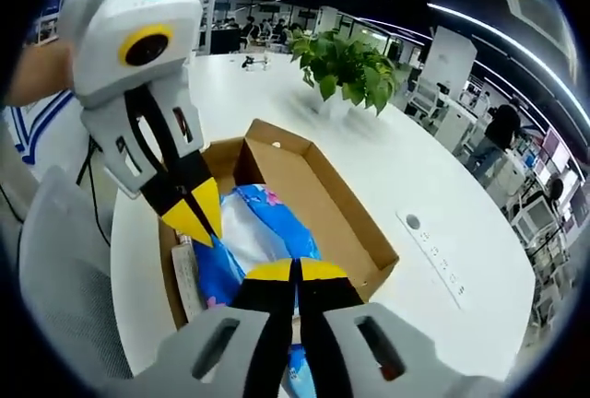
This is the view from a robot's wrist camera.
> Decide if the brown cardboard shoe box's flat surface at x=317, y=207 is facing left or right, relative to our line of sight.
Right
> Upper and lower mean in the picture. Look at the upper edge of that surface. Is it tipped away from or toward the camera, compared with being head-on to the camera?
Away
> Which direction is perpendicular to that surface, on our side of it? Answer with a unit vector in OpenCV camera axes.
(0.59, -0.64, -0.50)
